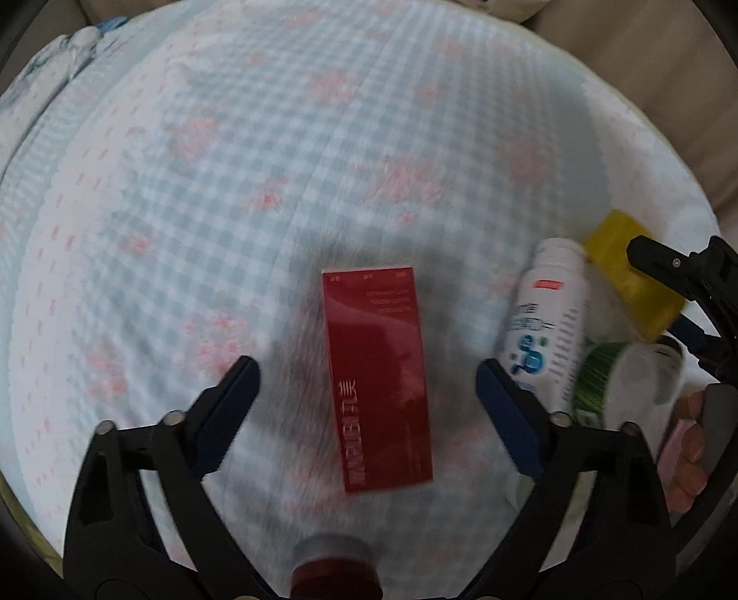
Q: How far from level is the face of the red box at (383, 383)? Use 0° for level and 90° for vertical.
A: 2°
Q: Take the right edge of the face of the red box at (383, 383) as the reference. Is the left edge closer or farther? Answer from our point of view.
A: Closer
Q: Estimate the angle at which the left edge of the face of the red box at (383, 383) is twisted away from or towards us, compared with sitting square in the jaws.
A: 5° towards
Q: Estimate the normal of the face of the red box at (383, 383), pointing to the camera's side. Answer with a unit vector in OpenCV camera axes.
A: (0.10, -0.15, -0.98)
